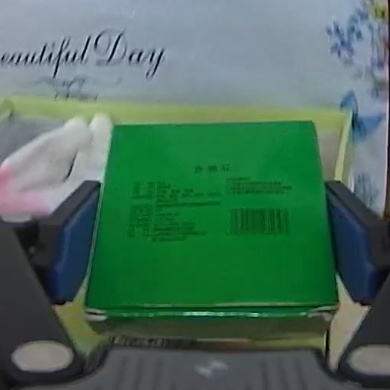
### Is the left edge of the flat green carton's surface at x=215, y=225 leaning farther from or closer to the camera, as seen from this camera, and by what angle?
5° farther.

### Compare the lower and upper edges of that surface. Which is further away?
Upper.

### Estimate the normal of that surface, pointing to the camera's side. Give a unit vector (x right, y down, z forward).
[-0.09, -0.59, -0.80]

